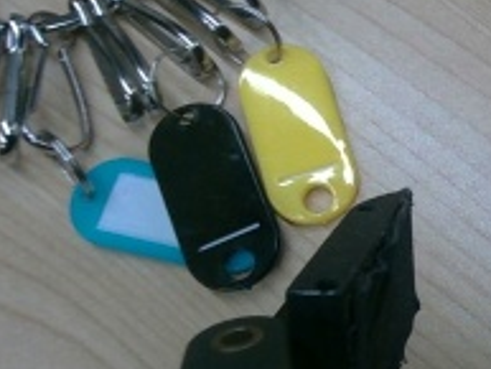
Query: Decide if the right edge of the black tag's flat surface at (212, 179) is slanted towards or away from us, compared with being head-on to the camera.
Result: towards
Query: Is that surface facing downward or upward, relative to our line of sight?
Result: up
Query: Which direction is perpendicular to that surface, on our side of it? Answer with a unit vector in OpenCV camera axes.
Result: (-0.34, -0.27, -0.90)
